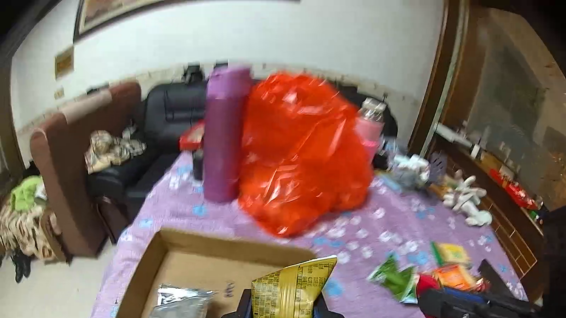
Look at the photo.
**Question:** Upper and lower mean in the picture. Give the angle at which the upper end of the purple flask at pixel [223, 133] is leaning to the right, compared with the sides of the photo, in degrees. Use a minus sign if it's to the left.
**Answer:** 4

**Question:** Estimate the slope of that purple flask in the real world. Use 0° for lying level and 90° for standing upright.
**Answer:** 78°

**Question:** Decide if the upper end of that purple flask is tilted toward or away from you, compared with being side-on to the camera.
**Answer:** Toward me

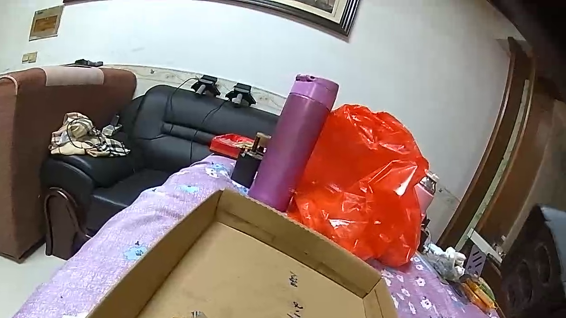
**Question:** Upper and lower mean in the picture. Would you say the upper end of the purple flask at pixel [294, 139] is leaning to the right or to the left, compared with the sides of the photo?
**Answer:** To the right

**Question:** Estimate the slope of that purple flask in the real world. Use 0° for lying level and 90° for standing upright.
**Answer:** 80°

